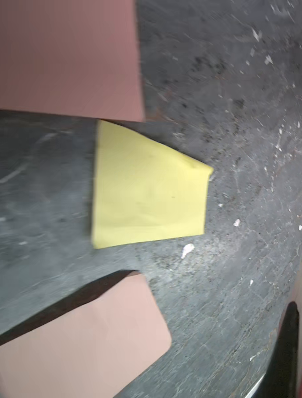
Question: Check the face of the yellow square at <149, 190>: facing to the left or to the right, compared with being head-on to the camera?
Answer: Right.

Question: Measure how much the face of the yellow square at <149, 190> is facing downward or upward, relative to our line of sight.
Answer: Down by 5 degrees.

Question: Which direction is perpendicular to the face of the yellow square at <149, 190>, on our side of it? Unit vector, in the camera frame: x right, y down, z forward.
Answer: [0.37, 0.10, -0.92]

